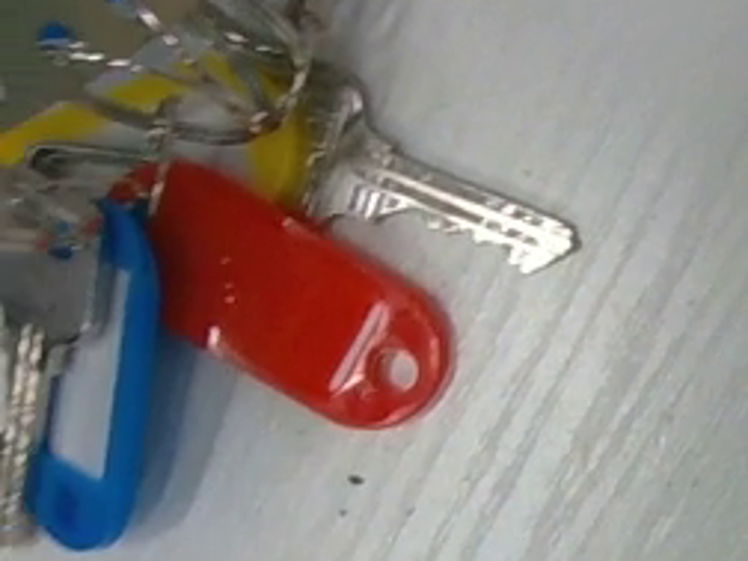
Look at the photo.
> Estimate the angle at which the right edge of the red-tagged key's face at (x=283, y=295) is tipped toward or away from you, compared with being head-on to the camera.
Toward by 26°.
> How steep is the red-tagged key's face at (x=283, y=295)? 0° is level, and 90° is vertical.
4°.
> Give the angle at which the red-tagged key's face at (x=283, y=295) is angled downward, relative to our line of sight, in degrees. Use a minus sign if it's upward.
-3
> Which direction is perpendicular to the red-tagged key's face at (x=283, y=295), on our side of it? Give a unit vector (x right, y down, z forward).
(-0.38, -0.06, -0.92)
